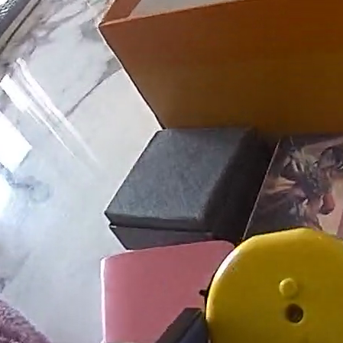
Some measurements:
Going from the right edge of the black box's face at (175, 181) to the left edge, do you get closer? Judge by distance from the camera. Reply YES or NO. NO
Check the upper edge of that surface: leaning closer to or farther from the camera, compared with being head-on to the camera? farther from the camera
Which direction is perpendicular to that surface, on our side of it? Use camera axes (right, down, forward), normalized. (-0.43, -0.69, -0.58)
